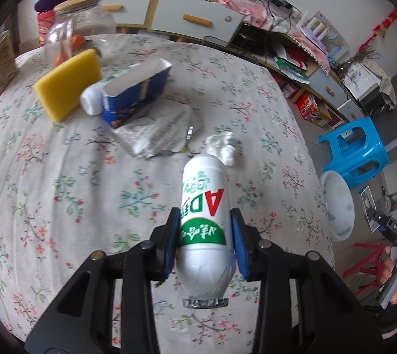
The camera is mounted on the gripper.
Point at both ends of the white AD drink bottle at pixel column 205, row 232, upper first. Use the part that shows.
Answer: column 206, row 154 and column 203, row 308
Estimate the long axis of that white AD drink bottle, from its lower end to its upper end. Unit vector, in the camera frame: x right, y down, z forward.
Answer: [0.04, -0.84, 0.54]
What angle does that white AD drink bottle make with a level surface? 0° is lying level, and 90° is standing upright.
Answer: 11°
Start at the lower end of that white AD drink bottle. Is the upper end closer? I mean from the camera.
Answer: no
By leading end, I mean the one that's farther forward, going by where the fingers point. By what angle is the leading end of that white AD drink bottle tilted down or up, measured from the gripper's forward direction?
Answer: 40° up
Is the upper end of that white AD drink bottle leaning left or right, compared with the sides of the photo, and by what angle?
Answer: 1° right
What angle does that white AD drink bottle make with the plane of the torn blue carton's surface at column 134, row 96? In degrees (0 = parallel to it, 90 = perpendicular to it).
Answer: 27°
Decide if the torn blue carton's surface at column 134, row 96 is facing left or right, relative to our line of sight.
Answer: right
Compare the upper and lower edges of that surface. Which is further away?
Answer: lower
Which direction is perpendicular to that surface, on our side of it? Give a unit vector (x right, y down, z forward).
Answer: [0.77, 0.64, 0.09]
